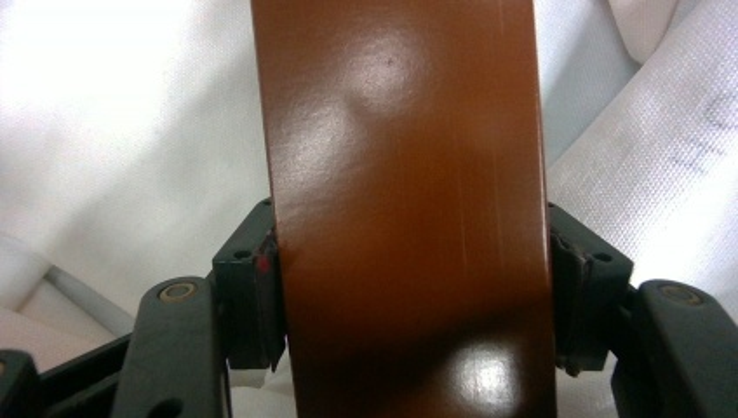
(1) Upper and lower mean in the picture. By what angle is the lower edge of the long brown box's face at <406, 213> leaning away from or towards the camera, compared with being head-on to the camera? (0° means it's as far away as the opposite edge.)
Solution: Away from the camera by 5°.
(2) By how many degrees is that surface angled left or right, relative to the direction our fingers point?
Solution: Left by 3°.
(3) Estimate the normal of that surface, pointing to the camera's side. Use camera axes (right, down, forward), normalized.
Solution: (-0.05, 0.07, -1.00)
